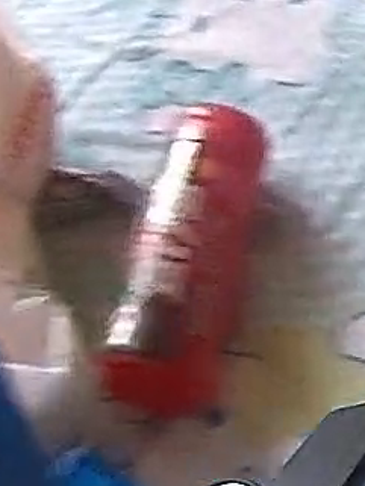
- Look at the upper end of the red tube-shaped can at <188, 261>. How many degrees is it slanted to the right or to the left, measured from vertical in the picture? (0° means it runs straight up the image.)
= To the right by 13°.
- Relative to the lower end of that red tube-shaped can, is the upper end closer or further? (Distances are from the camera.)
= Further.
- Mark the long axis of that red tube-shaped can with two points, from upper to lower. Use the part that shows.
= <230, 107> and <158, 417>
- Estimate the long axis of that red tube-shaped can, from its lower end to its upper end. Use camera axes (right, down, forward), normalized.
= [0.24, -0.78, 0.58]
